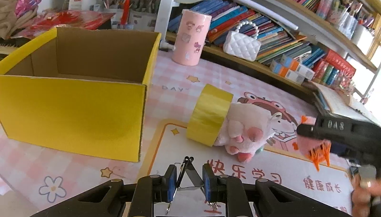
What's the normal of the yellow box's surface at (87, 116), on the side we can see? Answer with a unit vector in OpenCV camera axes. [0.08, 0.63, -0.77]
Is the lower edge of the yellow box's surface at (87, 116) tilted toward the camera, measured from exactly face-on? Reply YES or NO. NO
